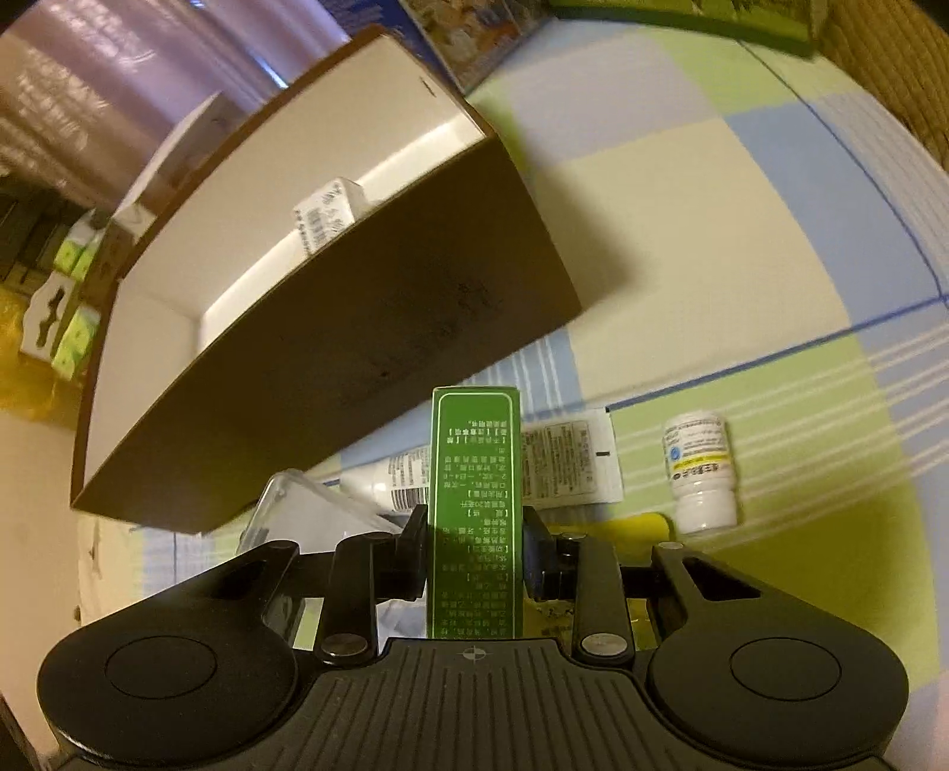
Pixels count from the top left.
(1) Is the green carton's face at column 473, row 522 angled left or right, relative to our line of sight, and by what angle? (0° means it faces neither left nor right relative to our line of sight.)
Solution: Left by 3 deg
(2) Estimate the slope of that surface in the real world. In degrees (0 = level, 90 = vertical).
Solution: 23 deg
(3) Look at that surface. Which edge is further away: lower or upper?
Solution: Upper
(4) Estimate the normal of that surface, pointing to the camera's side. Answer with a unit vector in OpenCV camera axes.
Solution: x=-0.05, y=-0.46, z=-0.89
